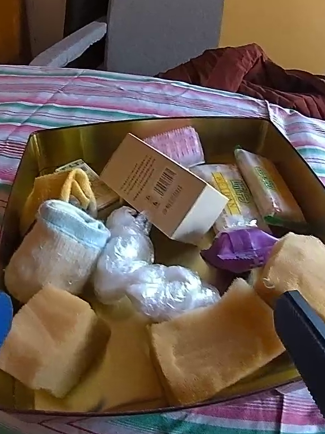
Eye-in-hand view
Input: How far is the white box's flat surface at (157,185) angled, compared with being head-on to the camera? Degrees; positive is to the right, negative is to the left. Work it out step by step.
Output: Normal (right, down, forward): [-0.50, -0.18, -0.85]
Result: -32
